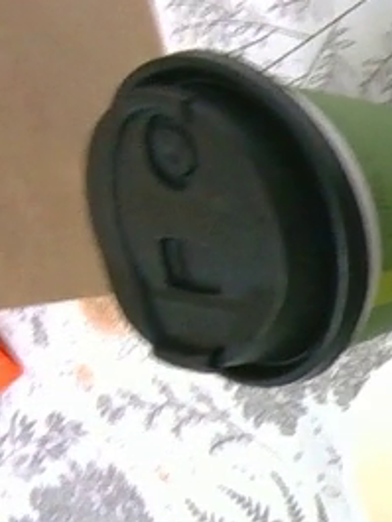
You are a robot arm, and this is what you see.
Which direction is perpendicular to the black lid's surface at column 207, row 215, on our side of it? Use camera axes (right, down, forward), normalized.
[-0.76, 0.14, -0.63]
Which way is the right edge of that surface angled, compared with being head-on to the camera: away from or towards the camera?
Towards the camera
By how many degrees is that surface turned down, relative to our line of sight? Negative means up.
9
